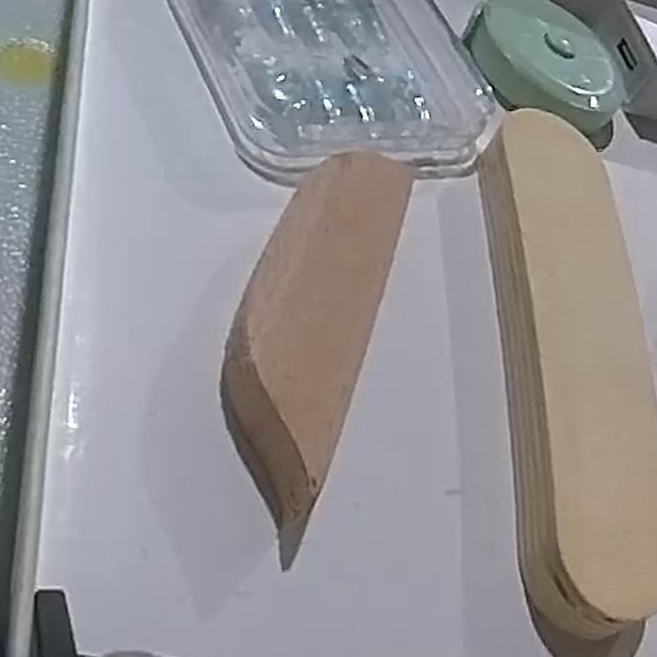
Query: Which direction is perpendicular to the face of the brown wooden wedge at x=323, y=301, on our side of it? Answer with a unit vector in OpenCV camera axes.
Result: x=0.41, y=-0.48, z=-0.77
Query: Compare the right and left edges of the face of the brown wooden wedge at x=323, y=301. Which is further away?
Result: right
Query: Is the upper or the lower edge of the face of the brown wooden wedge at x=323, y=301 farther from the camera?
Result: upper
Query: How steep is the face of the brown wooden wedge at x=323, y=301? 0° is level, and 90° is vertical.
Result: 2 degrees
